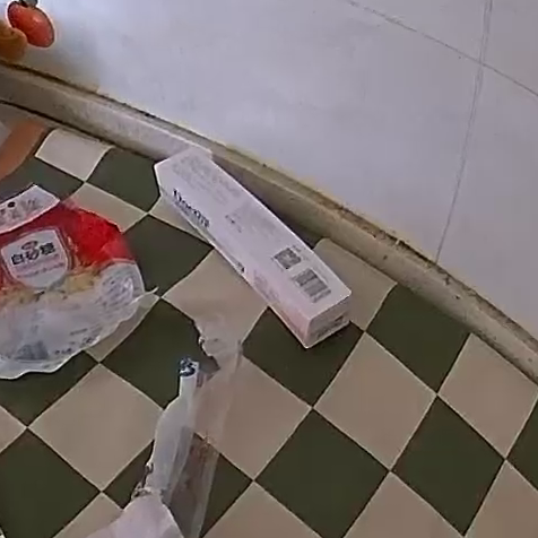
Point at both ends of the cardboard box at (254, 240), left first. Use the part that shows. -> (162, 157) and (339, 330)
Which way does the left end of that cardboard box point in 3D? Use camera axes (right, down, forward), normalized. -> (-0.63, -0.61, 0.49)
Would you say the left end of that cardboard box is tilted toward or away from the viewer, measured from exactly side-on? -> away
